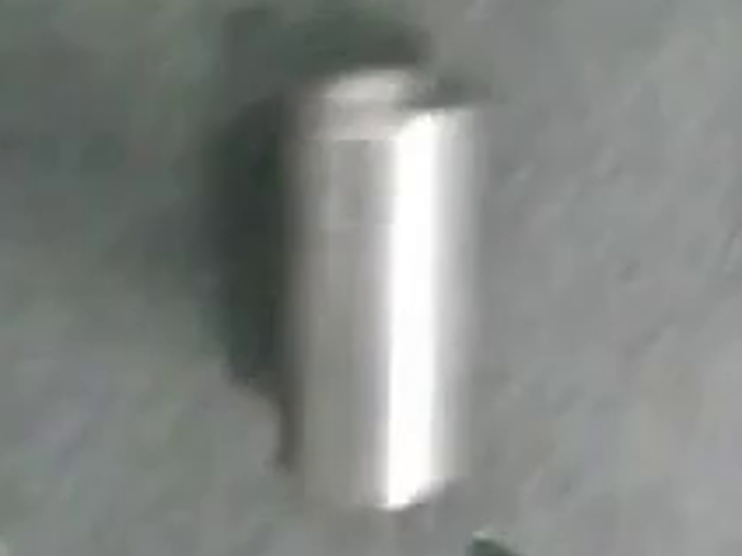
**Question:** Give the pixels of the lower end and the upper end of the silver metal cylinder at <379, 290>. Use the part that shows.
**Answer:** <374, 510> and <384, 67>

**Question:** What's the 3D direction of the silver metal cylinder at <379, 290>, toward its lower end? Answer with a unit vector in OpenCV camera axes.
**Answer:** (-0.01, 0.95, 0.30)

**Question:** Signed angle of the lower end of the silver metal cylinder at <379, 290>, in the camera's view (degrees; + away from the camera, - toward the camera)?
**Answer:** 19

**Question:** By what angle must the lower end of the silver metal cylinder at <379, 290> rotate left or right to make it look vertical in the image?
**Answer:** turn it right by 1 deg

